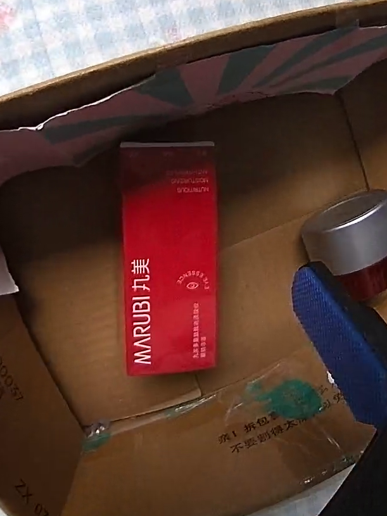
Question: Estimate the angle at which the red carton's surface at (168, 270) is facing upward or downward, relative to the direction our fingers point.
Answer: 22 degrees up

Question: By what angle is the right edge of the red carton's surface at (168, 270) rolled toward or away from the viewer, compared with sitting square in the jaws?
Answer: 5 degrees away

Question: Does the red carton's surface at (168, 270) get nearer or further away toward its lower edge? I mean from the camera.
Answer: further away

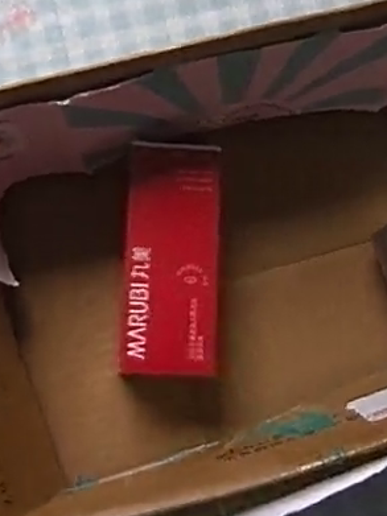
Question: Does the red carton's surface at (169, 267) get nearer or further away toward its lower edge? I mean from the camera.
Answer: nearer

